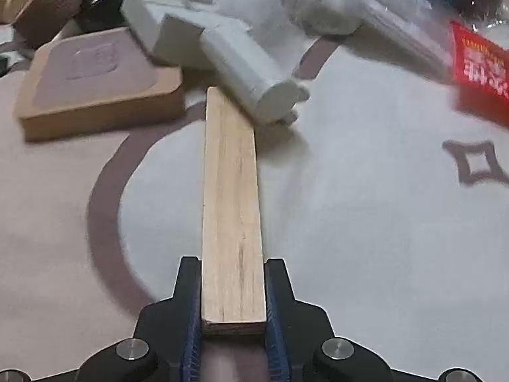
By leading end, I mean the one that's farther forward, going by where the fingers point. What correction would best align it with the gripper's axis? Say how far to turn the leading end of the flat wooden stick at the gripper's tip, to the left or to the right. turn it right by 1°
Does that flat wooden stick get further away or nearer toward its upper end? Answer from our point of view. further away
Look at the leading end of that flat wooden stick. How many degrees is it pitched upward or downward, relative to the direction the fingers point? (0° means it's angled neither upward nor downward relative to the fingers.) up by 34°
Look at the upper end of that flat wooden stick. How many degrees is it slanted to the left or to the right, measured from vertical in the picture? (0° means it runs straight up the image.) left by 1°
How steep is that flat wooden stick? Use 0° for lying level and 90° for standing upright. 0°
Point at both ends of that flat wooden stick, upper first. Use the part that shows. (x=229, y=87) and (x=234, y=335)
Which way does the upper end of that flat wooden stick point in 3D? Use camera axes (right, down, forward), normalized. x=-0.05, y=-0.79, z=0.61
